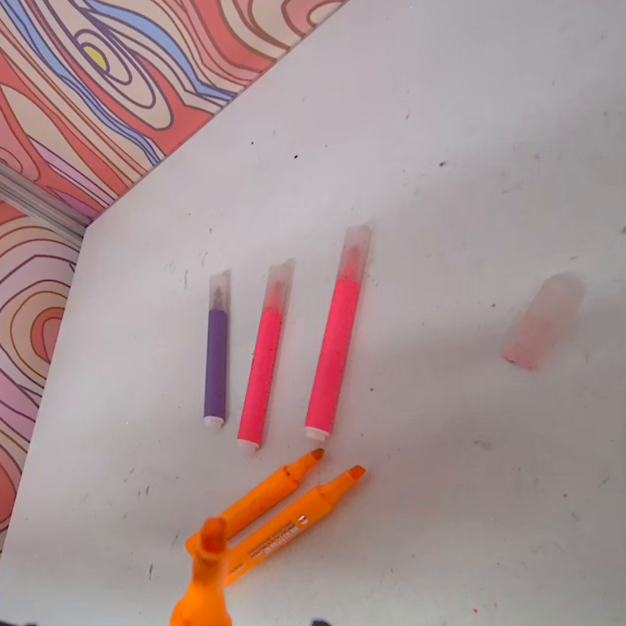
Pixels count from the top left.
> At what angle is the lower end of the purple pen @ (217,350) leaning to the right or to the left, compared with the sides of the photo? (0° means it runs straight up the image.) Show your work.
Ends: lower (214,428); upper (219,270)
Result: 2 deg left
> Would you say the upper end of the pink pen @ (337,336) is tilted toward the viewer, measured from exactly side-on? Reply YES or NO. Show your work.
Ends: upper (361,225); lower (314,440)
Axis, lower to upper (right, down, forward): (0.20, -0.89, 0.40)
Result: NO
